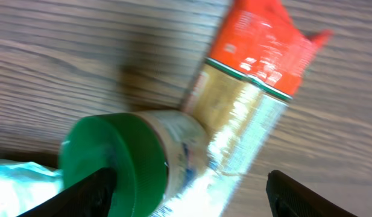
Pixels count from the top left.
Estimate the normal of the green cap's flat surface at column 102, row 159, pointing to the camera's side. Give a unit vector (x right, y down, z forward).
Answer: (-0.39, -0.04, -0.92)
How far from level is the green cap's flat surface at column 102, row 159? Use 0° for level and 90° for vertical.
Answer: 36°
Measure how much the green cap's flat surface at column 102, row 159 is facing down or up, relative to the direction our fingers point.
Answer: up by 27°
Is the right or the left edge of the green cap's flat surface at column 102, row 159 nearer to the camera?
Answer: the right edge
